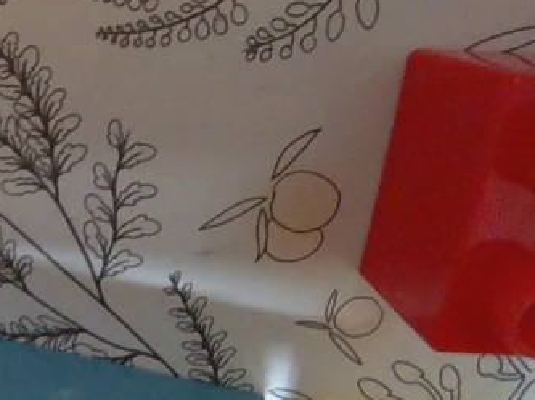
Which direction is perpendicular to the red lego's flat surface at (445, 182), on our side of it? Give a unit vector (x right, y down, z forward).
x=-0.92, y=-0.02, z=-0.40
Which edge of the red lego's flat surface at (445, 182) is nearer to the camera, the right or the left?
The right edge.
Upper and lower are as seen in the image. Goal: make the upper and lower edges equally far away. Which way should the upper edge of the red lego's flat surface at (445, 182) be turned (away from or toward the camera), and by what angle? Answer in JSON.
{"turn": "toward", "degrees": 3}
